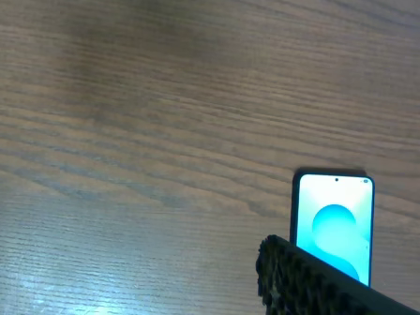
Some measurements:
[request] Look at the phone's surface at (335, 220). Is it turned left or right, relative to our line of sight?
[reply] right
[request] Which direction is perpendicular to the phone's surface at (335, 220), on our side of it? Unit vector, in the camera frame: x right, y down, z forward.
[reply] [0.32, 0.02, -0.95]
